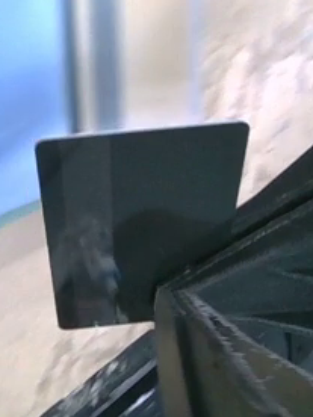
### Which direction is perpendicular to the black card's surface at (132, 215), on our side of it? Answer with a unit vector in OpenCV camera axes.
x=0.20, y=0.59, z=-0.78

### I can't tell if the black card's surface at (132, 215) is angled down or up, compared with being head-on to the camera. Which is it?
Down.

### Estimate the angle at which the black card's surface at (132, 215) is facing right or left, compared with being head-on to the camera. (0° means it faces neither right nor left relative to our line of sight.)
13 deg right.

